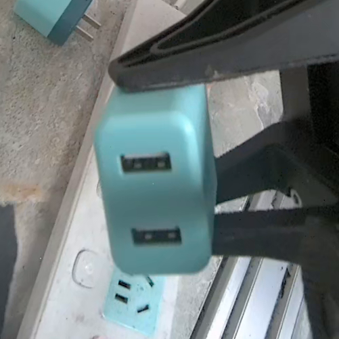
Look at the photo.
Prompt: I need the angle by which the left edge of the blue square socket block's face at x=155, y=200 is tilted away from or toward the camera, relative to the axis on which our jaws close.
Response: 7° away from the camera

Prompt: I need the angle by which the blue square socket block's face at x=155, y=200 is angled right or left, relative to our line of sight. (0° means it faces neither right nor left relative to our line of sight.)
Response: 7° left

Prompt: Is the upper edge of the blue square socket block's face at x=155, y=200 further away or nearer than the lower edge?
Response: nearer

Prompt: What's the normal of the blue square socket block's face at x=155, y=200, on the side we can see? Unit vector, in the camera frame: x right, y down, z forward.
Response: (-0.08, 0.52, -0.85)

